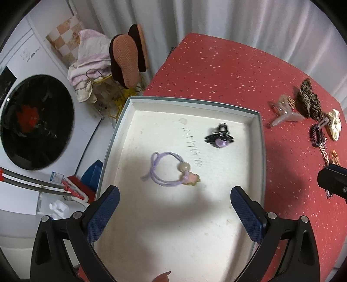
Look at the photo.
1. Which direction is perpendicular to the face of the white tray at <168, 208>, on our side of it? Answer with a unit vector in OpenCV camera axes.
(-0.10, -0.39, -0.92)
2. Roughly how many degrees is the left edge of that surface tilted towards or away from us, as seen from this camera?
away by 8°
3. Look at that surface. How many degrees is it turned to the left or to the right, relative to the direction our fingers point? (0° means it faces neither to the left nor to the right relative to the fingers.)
left by 7°
